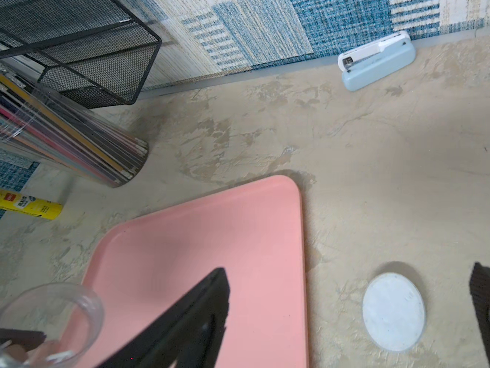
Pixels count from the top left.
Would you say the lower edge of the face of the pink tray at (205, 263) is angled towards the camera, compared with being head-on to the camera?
Yes
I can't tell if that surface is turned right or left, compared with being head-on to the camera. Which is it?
Left
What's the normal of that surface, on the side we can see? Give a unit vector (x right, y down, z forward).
[-0.58, -0.39, -0.71]
